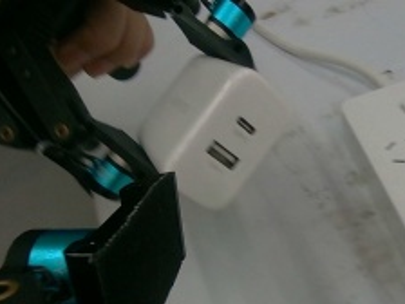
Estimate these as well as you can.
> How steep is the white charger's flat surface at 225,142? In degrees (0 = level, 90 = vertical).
66°.
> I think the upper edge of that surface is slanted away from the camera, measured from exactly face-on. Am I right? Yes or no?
No.
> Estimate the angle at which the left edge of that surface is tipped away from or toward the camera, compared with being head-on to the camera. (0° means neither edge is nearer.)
11° toward the camera.
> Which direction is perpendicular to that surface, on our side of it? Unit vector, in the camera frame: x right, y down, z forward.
[0.13, 0.24, -0.96]
